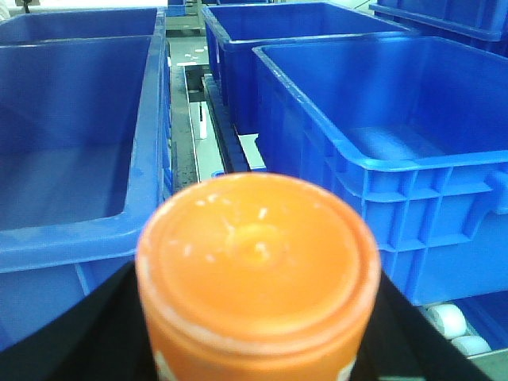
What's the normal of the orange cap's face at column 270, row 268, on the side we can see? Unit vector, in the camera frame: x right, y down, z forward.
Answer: [0.04, -0.71, -0.71]
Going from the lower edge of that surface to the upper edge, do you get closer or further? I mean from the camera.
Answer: Further
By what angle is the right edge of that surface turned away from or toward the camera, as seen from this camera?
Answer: Away from the camera by 5 degrees
